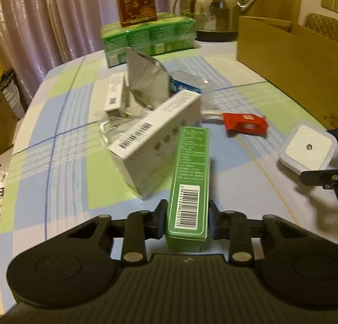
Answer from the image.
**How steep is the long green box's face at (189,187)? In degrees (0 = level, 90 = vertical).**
2°

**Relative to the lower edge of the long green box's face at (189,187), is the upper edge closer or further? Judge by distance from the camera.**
Further

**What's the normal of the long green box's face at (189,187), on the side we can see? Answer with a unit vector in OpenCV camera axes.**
(-0.06, -0.60, -0.79)

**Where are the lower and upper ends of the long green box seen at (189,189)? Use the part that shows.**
(183,252) and (195,126)

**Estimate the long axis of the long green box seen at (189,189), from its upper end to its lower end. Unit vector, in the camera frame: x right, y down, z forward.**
(-0.15, 0.79, -0.59)

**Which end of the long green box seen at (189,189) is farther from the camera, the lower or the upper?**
Upper

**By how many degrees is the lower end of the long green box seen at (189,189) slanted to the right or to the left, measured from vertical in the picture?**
5° left

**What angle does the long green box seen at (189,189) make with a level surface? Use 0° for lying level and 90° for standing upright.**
1°

